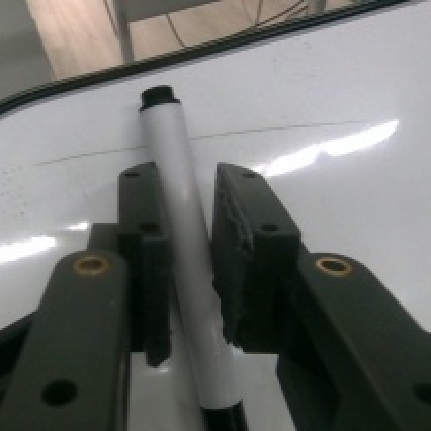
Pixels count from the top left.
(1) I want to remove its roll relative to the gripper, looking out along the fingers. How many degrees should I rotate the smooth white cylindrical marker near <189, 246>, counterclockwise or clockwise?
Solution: turn it CW by 11°
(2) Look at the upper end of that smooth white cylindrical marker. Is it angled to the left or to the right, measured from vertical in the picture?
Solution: left
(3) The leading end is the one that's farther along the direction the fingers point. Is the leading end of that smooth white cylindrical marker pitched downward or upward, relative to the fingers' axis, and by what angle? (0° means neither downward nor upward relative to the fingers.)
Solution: up by 73°
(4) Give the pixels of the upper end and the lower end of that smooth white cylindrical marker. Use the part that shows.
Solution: <160, 86> and <218, 408>
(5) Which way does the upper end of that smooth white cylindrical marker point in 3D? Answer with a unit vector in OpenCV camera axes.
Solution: x=-0.18, y=-0.98, z=0.03
